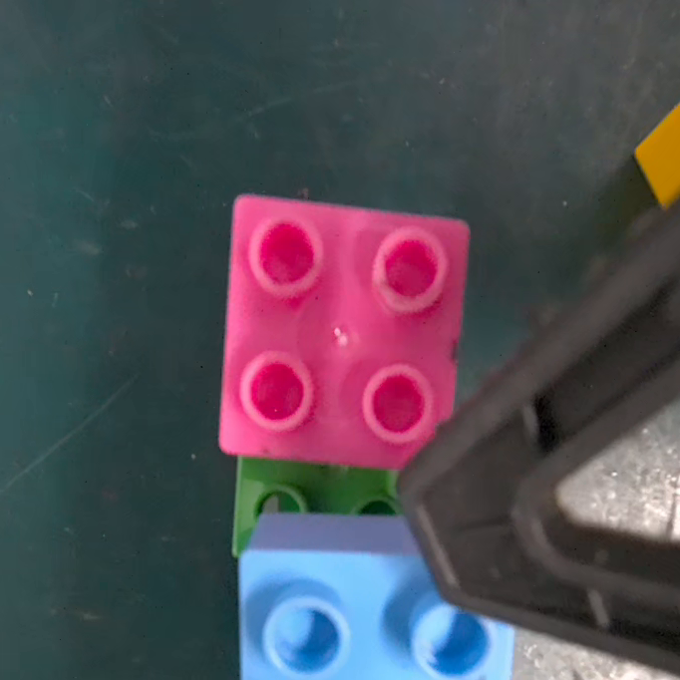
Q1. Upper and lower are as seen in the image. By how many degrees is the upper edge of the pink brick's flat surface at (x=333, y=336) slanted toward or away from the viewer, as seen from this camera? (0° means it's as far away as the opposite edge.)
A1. Away by 7°

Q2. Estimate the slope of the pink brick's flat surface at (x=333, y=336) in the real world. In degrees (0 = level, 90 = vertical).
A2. 4°

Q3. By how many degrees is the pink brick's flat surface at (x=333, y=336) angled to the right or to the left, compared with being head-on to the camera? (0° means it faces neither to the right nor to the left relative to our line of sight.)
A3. Left by 1°

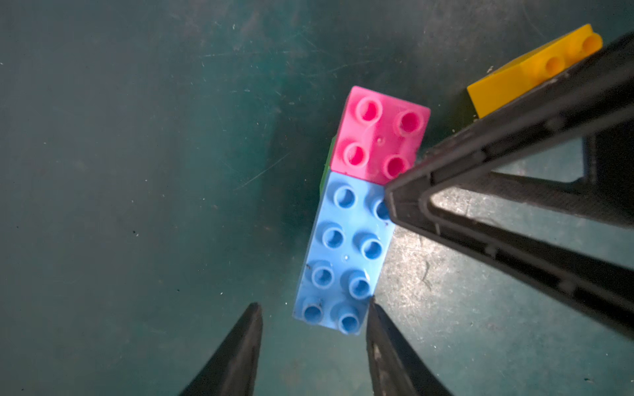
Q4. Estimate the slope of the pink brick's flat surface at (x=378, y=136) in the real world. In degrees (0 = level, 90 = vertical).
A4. 6°

